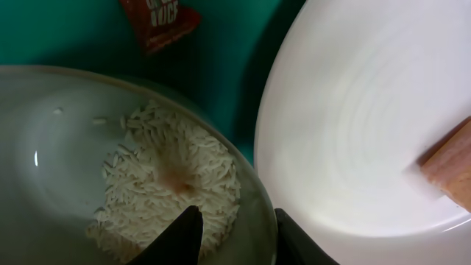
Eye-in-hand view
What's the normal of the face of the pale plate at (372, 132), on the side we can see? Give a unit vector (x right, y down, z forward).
x=0.09, y=0.42, z=-0.90
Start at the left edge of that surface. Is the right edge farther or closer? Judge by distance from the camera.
Farther.
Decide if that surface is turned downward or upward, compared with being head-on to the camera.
Downward.
